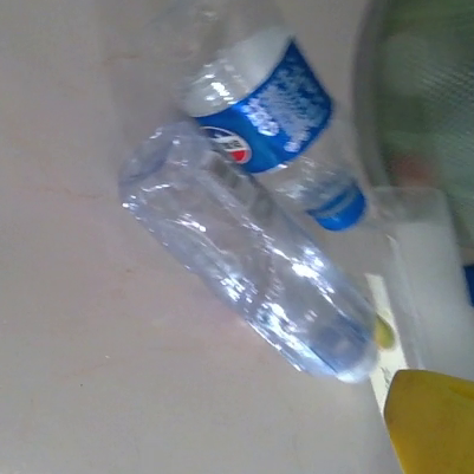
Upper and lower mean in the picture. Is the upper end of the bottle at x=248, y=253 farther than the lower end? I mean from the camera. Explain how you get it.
Ends: upper x=143, y=144; lower x=367, y=376
Axis, lower to upper (right, down, forward): [-0.56, -0.60, -0.57]
Result: Nope
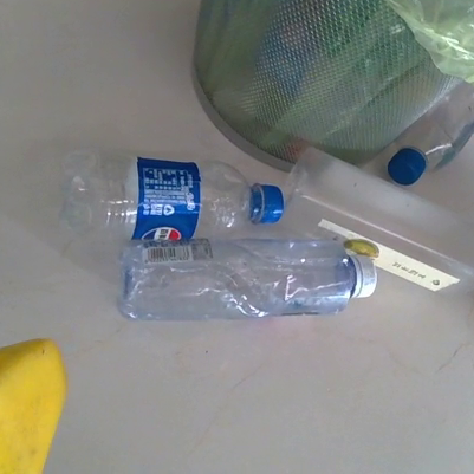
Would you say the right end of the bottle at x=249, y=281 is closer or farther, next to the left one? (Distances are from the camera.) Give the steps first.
Ends: right x=376, y=277; left x=119, y=285
Axis, left to right (right, down, forward): [0.96, 0.01, 0.29]
Result: Farther
